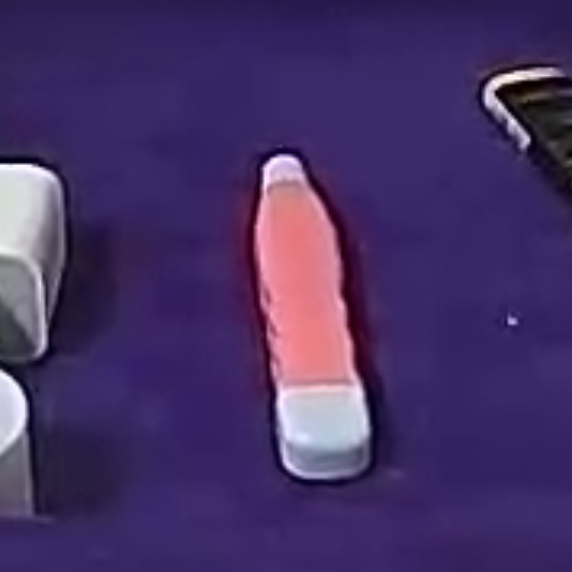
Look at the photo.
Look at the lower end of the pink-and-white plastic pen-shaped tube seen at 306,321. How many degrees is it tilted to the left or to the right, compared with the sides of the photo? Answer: to the right by 8°
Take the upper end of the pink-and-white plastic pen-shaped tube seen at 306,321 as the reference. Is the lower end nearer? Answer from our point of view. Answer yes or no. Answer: yes
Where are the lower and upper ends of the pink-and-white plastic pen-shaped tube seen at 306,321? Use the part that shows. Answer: 329,485 and 282,156
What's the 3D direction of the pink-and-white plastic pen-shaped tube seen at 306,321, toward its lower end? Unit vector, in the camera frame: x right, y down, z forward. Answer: x=0.09, y=0.64, z=-0.76
